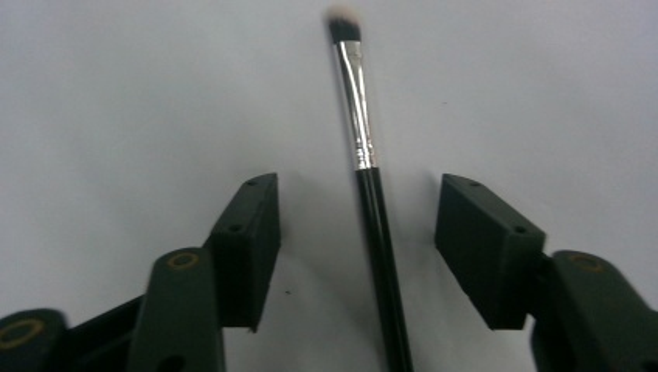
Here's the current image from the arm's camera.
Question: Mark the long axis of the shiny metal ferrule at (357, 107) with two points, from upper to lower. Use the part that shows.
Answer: (347, 41) and (367, 168)

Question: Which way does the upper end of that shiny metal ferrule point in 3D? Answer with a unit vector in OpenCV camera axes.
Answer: x=-0.15, y=-0.99, z=0.02

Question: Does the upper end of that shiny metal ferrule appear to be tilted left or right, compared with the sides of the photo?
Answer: Left

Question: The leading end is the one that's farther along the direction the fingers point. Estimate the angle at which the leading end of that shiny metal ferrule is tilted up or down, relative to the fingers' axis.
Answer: Up by 71 deg

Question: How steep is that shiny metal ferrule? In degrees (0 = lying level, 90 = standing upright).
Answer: 1 deg

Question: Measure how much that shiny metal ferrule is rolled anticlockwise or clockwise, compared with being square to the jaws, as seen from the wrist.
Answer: Anticlockwise by 9 deg

